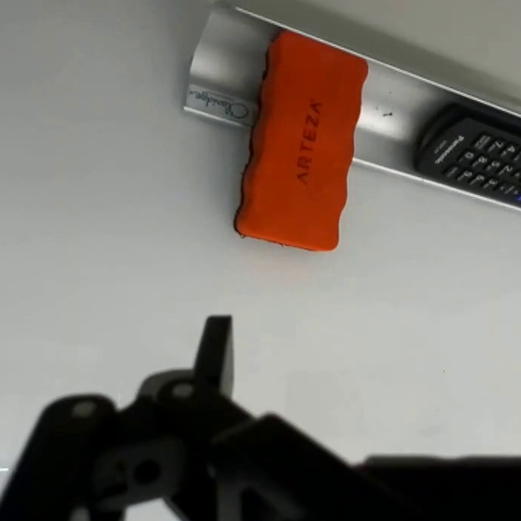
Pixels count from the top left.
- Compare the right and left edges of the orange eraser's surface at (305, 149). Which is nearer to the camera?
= the left edge
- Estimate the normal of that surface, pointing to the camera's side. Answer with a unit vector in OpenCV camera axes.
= (0.32, -0.04, -0.95)
